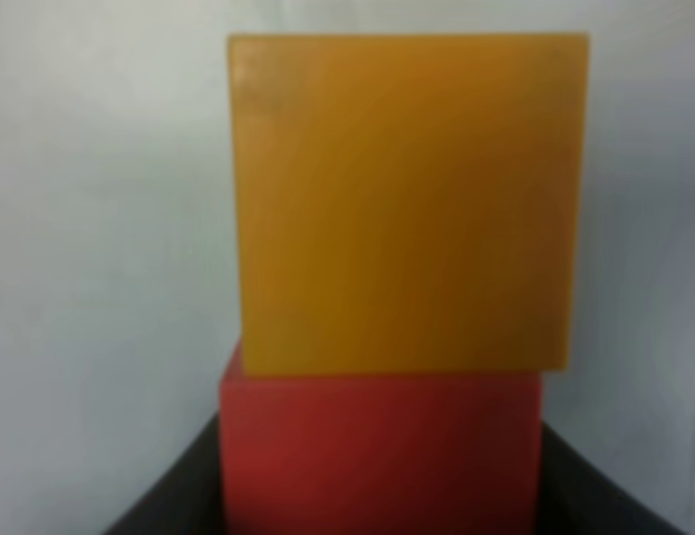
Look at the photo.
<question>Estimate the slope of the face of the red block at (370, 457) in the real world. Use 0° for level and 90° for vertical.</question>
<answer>2 degrees</answer>
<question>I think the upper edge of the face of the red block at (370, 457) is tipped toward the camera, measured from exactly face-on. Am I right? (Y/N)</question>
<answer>Y</answer>
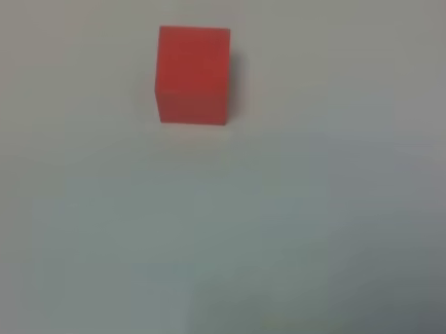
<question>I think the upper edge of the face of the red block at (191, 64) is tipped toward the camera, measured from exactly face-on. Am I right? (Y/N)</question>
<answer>N</answer>
